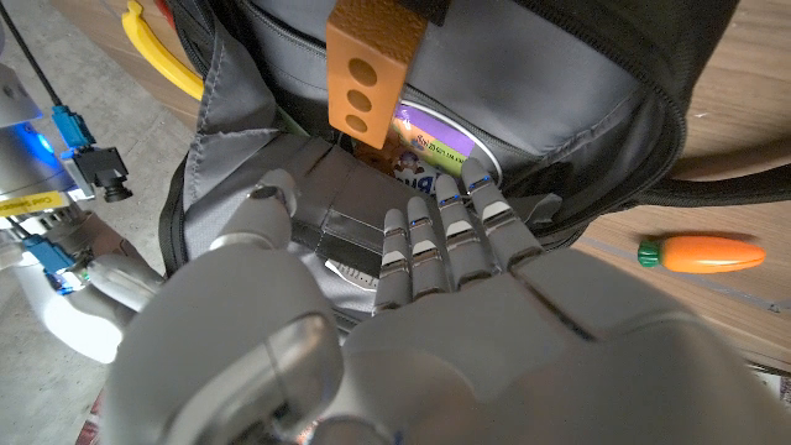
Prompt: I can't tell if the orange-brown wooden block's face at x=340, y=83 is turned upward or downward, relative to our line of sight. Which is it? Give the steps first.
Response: Normal (right, down, forward): (-0.35, 0.89, -0.30)
Result: Downward.

